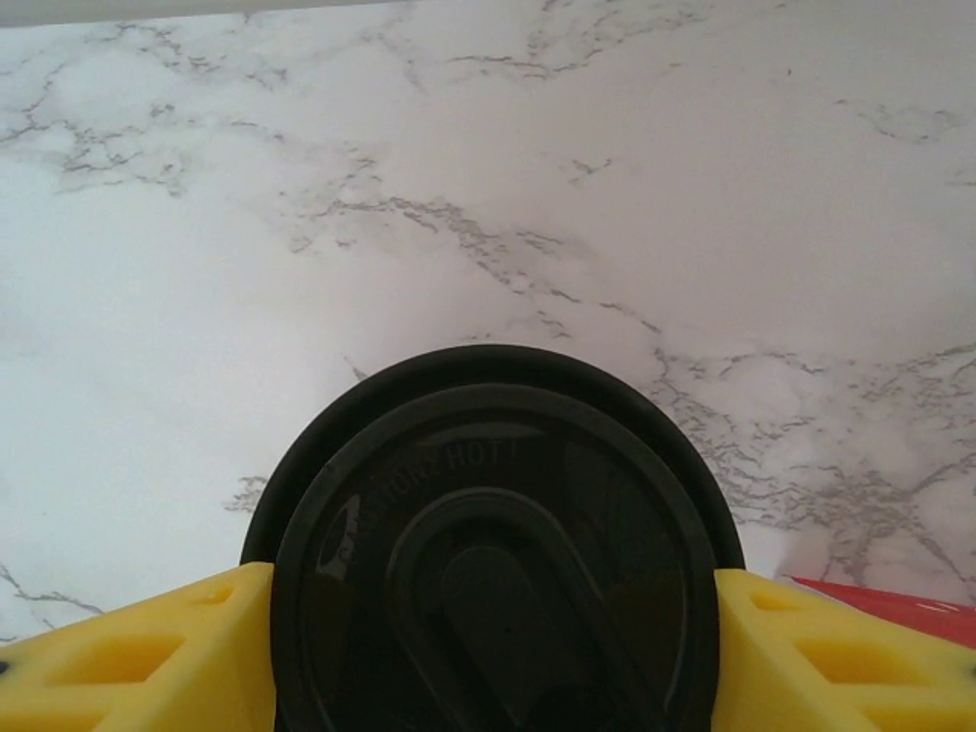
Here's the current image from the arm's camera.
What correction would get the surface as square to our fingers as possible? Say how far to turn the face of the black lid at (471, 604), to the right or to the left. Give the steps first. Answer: Normal (right, down, forward): [0.00, -0.24, -0.97]
Fingers: [0.01, -0.41, 0.91]
Result: turn it left by 1°
